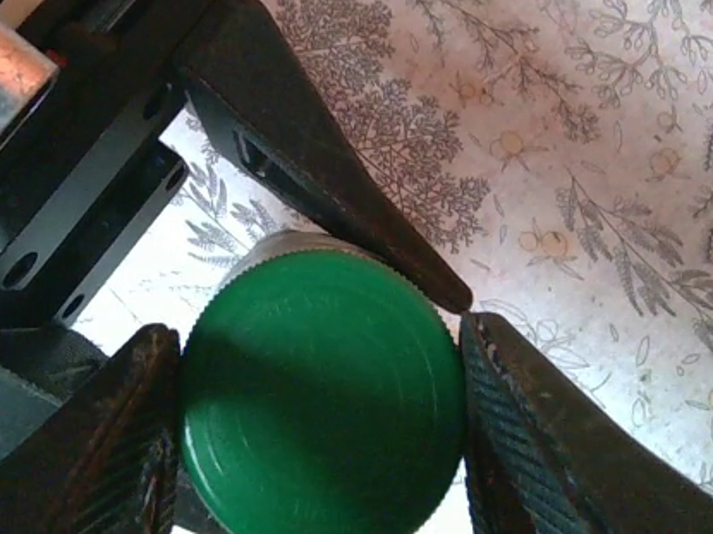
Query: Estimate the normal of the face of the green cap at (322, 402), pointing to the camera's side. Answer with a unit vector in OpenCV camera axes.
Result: [0.08, 0.03, -1.00]
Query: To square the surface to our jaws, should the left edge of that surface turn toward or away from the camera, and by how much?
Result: turn it away from the camera by 1 deg
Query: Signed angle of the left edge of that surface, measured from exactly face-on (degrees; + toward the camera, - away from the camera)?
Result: 1
